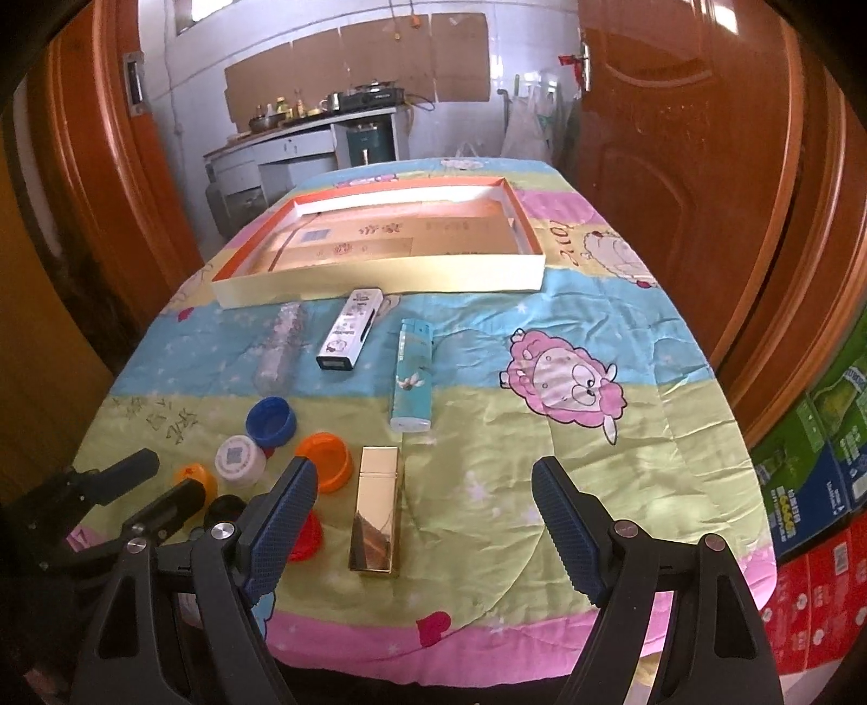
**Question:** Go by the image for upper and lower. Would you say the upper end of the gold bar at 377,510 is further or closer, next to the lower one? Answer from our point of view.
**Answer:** further

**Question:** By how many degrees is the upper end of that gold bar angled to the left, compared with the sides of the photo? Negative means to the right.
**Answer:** -5

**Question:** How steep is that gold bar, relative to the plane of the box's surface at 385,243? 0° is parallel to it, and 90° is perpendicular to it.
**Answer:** 1°

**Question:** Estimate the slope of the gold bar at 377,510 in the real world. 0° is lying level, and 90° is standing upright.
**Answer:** 2°

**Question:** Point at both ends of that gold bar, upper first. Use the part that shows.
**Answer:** 384,445 and 372,574

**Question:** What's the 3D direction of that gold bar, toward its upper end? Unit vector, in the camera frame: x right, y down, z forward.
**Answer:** (0.00, -0.68, 0.74)

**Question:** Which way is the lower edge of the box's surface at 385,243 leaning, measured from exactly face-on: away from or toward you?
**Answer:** toward me

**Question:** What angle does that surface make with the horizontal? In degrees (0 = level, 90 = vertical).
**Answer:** 2°

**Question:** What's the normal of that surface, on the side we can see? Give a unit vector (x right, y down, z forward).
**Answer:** (-0.04, -0.73, -0.68)

